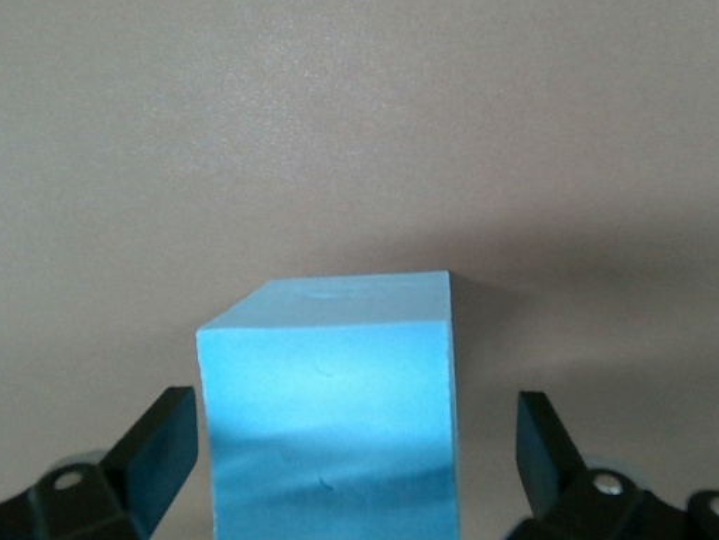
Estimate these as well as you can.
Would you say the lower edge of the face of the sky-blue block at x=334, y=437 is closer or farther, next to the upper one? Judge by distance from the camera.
Farther
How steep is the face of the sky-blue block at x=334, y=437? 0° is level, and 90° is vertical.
2 degrees
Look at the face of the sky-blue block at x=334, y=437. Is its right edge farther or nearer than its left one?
Nearer
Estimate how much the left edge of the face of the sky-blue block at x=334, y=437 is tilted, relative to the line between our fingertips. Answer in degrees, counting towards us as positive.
-5
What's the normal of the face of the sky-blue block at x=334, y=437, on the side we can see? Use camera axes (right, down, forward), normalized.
x=-0.15, y=0.14, z=-0.98
